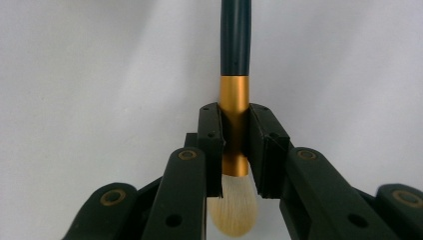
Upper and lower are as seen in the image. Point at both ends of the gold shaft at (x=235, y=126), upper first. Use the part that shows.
(x=235, y=76) and (x=234, y=176)

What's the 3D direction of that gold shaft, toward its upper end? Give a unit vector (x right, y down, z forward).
x=-0.01, y=-0.97, z=-0.23

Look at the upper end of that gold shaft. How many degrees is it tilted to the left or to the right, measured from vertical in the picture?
1 deg to the right.

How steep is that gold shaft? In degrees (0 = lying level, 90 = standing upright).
1 deg.

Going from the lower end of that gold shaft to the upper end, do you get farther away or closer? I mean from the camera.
Closer.

